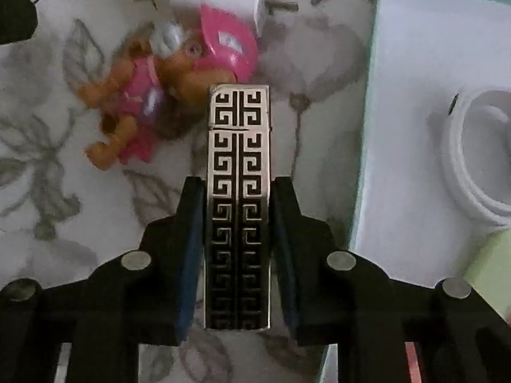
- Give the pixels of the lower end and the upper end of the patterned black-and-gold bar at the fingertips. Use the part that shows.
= <234, 329> and <242, 84>
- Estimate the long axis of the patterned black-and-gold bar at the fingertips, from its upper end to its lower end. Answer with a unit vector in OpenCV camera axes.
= [-0.02, 0.99, -0.10]
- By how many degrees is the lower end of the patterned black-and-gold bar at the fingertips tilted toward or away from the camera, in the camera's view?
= 3° toward
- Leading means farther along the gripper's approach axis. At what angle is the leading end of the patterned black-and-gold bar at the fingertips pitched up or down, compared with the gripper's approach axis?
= 54° up
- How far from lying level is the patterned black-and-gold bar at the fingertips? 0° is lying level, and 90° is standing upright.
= 2°
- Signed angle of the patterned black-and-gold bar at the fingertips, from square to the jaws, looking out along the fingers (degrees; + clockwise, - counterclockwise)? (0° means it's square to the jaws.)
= 2
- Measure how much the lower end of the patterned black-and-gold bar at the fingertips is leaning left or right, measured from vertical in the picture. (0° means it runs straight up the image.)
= 2° left
